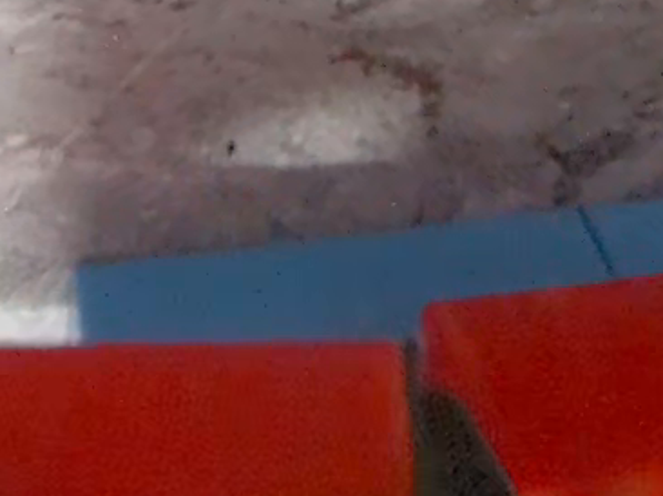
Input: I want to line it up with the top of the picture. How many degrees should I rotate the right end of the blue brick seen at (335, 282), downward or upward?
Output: turn it 9° downward
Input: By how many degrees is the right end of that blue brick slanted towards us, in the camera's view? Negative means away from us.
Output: -18
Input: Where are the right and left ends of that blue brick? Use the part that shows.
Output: (601, 241) and (76, 321)
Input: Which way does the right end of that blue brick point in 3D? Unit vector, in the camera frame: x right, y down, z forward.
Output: [0.94, -0.14, 0.30]
